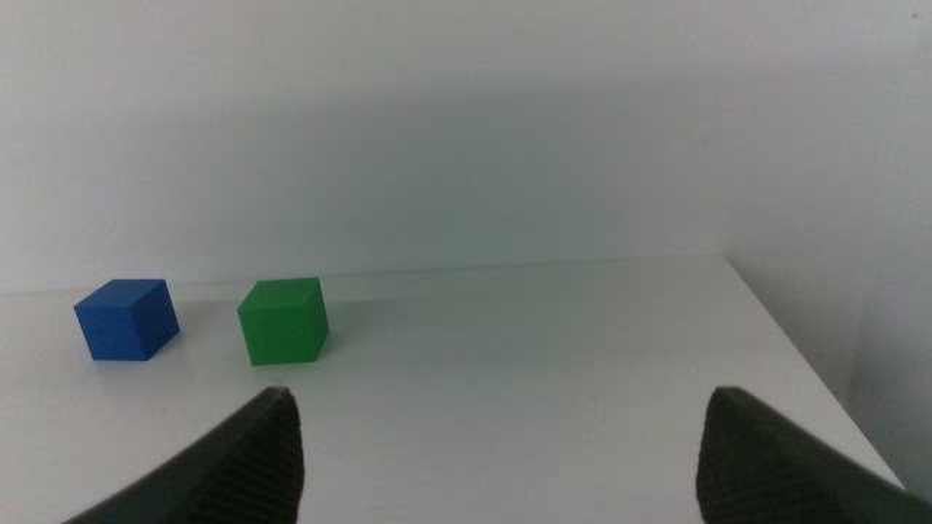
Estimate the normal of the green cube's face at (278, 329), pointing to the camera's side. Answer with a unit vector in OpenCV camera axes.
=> (0.00, 0.47, -0.88)
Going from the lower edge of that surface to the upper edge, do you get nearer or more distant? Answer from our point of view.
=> Nearer
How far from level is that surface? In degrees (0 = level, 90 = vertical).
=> 85 degrees
